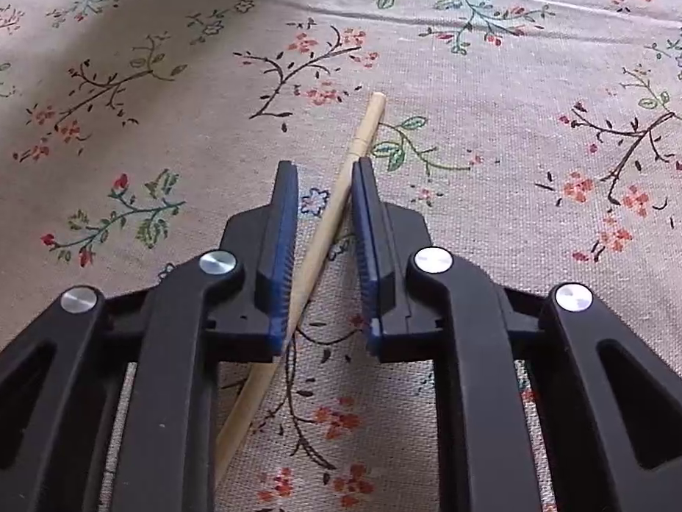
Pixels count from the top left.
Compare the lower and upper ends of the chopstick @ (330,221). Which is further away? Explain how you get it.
Ends: upper (379,91); lower (278,348)
Axis, lower to upper (right, down, forward): [0.32, -0.89, 0.33]
Result: Upper.

